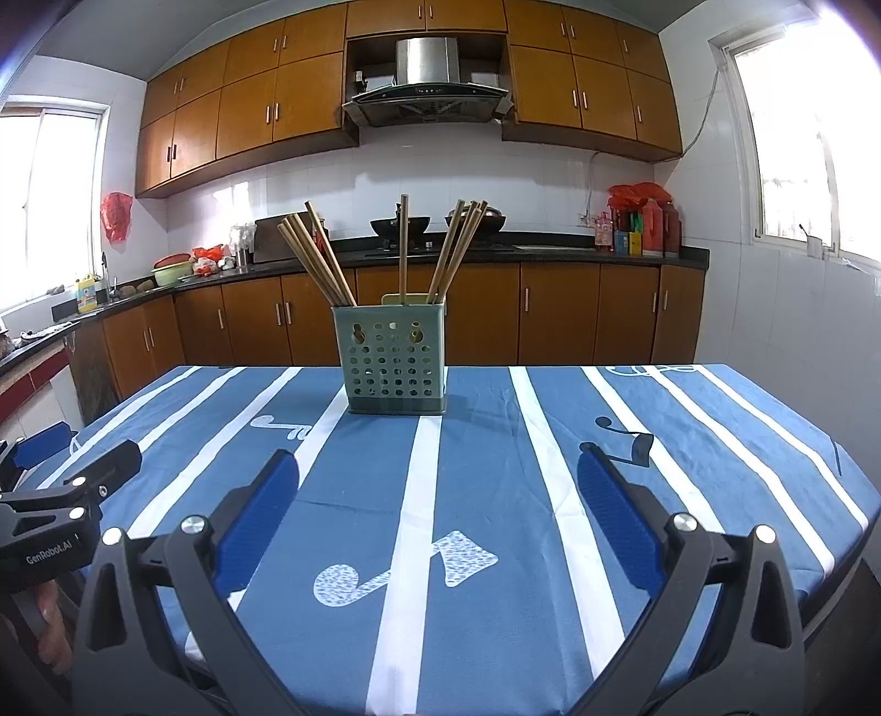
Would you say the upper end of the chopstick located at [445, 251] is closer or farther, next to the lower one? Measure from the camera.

closer

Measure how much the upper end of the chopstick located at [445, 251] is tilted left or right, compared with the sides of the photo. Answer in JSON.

{"direction": "right", "degrees": 18}

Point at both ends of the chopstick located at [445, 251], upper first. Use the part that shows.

[462, 199] and [428, 303]

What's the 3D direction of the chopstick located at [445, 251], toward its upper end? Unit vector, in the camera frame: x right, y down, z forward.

(0.28, -0.75, -0.60)

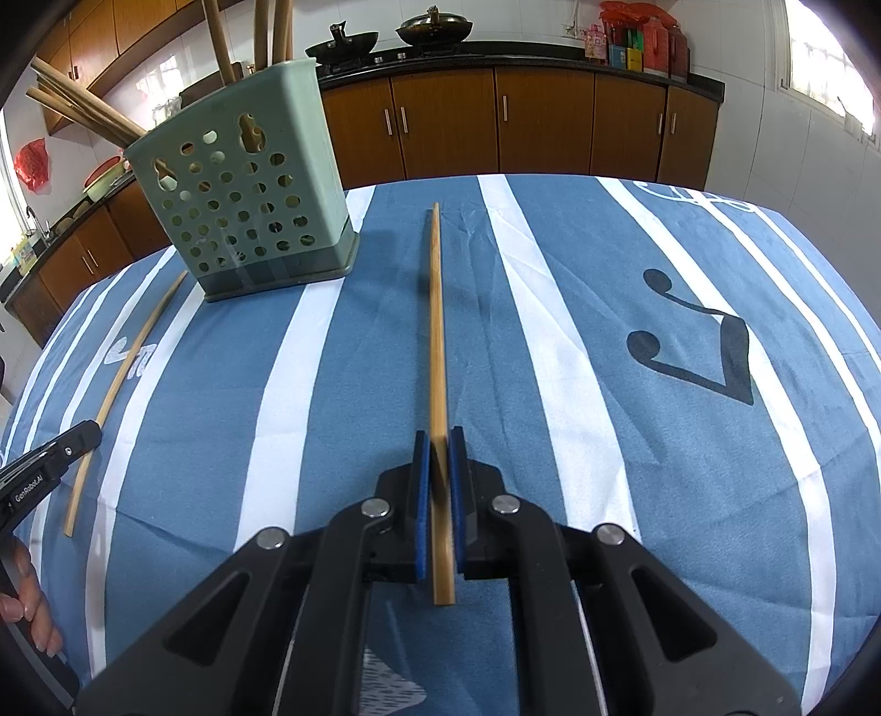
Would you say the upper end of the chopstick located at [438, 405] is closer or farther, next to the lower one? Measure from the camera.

farther

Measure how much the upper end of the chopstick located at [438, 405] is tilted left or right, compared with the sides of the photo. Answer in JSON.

{"direction": "left", "degrees": 2}

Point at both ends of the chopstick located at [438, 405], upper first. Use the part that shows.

[433, 202] and [444, 605]

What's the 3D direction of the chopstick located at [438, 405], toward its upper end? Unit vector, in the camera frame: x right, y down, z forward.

(-0.03, -0.76, 0.66)

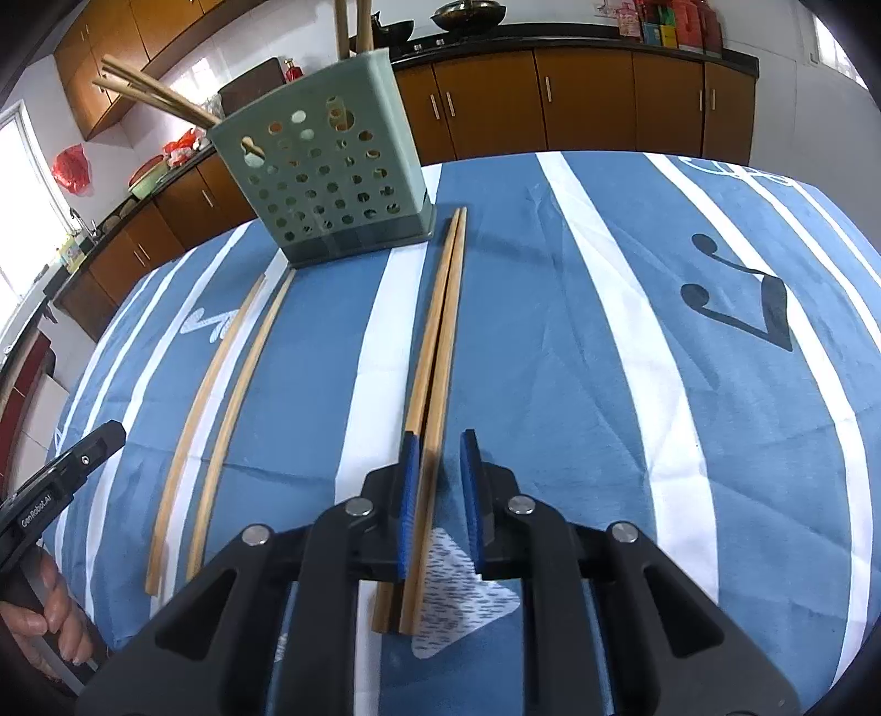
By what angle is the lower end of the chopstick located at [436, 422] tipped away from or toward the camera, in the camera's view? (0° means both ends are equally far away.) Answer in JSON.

{"direction": "toward", "degrees": 37}

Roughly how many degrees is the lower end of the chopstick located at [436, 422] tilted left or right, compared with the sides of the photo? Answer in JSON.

{"direction": "left", "degrees": 7}

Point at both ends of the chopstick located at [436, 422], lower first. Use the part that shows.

[407, 634] and [463, 207]

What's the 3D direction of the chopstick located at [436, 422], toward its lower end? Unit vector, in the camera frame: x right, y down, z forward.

(-0.11, 0.82, -0.57)

